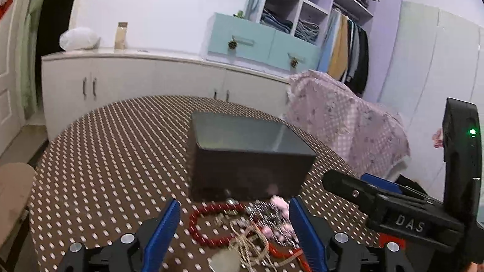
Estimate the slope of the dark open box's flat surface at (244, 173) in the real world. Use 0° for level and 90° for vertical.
89 deg
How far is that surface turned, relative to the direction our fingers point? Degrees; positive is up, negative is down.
-17
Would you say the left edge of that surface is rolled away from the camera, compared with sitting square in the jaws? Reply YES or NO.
NO
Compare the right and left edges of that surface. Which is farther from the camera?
the right edge
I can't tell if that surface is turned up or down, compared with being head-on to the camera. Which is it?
down
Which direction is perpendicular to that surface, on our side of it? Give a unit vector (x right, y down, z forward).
x=0.28, y=0.46, z=-0.85
